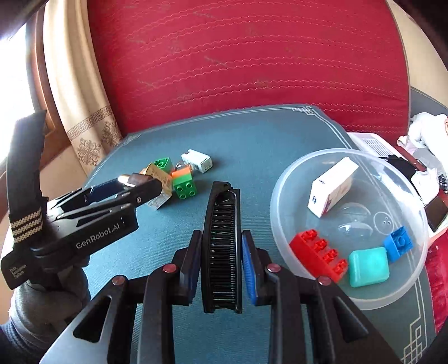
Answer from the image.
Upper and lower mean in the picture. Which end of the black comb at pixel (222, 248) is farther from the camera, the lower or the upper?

Upper.

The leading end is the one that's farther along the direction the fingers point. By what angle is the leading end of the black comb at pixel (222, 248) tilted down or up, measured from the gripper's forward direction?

40° up.

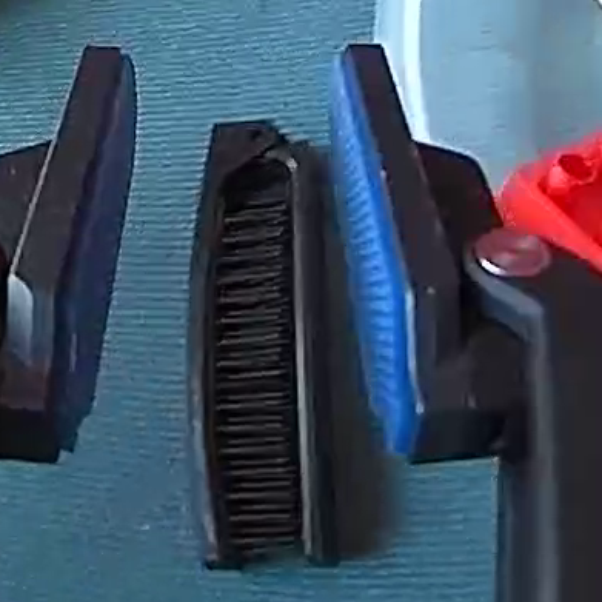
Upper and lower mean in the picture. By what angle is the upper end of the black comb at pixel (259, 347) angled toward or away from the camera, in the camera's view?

19° away.

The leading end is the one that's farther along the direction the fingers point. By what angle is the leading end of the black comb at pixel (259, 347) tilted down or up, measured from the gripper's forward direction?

26° up.

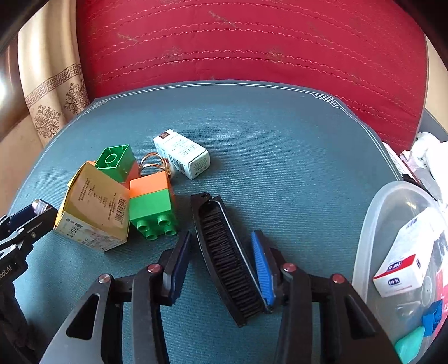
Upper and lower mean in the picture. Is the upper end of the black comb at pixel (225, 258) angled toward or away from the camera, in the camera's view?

Away.

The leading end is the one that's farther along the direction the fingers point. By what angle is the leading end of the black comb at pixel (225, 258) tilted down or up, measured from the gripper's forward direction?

36° up.

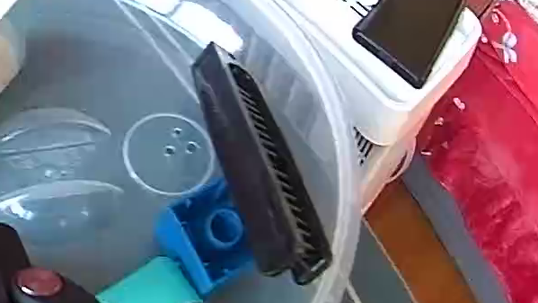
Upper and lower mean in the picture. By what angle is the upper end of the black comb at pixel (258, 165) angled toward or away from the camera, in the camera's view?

35° away.

